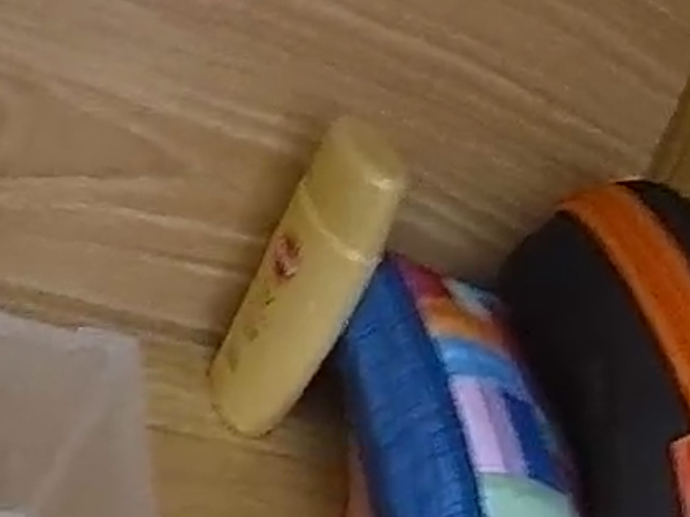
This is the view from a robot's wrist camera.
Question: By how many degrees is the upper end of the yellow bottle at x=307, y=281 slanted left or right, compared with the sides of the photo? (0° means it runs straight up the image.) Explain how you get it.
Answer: Ends: upper x=375, y=130; lower x=227, y=428
Result: 26 degrees right

